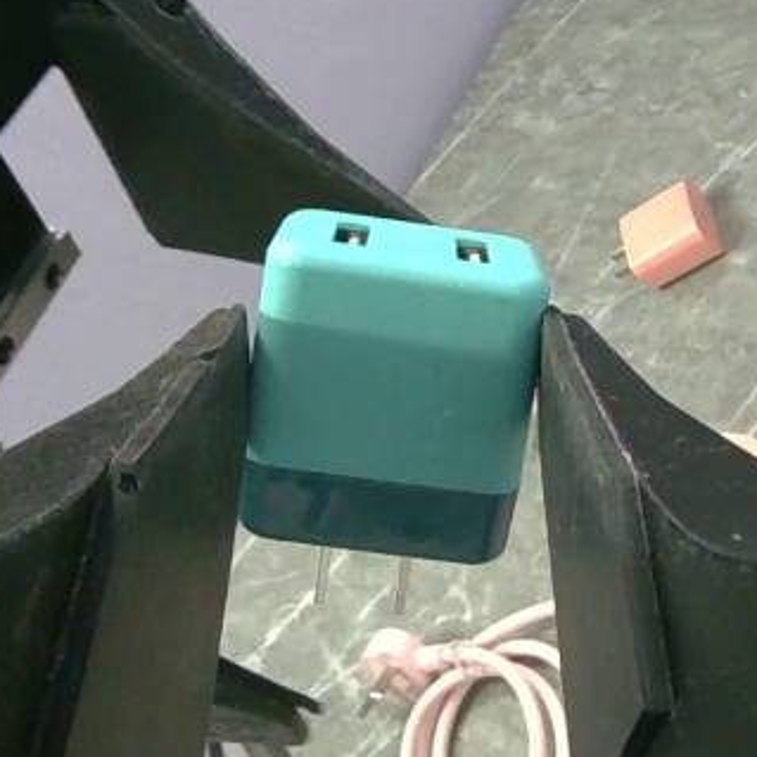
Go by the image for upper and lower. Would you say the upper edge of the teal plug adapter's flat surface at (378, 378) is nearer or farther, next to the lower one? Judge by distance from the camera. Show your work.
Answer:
Normal (right, down, forward): (-0.03, 0.35, -0.94)
Result: Nearer.
